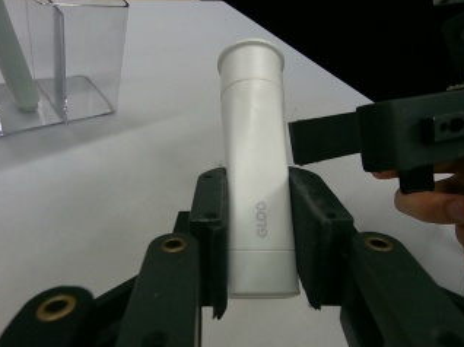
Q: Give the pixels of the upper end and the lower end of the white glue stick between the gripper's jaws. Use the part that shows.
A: (x=247, y=39) and (x=267, y=297)
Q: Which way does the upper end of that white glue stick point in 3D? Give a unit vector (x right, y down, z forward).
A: (-0.03, -0.91, 0.42)
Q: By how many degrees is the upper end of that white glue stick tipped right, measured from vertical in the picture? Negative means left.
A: -4
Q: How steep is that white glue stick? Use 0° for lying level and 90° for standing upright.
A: 20 degrees
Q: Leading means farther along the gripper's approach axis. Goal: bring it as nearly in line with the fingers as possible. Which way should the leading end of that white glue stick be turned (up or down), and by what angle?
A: turn it down by 48 degrees
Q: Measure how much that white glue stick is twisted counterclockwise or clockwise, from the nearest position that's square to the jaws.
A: counterclockwise by 2 degrees
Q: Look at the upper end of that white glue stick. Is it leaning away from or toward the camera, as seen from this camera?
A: away
